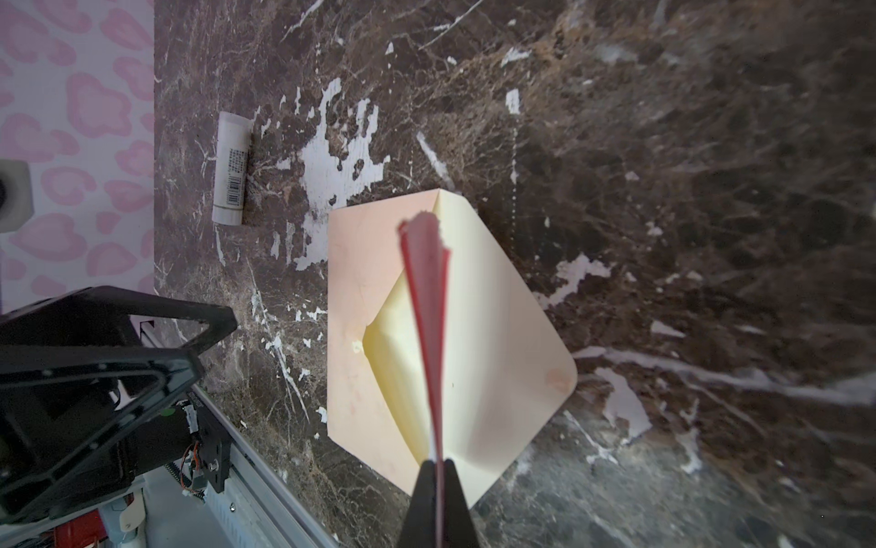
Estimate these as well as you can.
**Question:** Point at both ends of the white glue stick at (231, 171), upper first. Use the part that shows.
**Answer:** (235, 114) and (227, 224)

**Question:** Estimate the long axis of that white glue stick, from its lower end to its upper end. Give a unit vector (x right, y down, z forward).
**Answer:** x=0.23, y=-0.95, z=-0.22

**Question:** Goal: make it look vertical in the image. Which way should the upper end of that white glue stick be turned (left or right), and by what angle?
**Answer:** Turn it left by 4°.

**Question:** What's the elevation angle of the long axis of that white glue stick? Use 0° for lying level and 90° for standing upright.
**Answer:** 1°.

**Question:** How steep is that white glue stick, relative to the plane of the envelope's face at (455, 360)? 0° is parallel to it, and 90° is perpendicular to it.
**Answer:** 0°.

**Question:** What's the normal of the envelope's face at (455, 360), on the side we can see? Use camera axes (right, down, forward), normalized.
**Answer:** x=-0.58, y=0.05, z=-0.82

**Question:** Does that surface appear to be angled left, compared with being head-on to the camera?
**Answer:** Yes.

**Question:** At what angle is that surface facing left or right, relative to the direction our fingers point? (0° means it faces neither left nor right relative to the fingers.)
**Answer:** Left by 38°.

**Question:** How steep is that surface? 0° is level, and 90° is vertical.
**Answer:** 1°.

